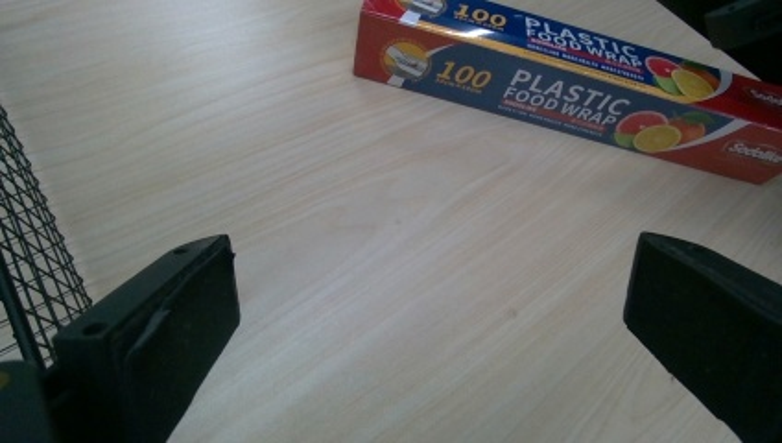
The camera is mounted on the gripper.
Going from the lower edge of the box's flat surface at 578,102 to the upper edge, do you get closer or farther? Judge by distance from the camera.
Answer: closer
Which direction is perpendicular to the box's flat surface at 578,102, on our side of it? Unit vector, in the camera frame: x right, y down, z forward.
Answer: [-0.16, 0.80, -0.58]
